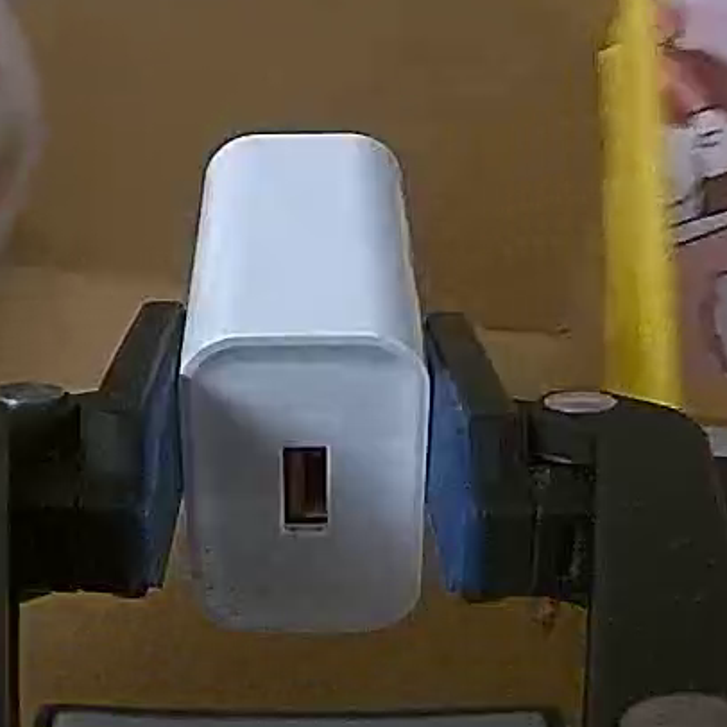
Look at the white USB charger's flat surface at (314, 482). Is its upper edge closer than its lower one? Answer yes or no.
Yes.
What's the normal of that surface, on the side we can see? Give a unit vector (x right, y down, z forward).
(0.02, 0.38, -0.92)
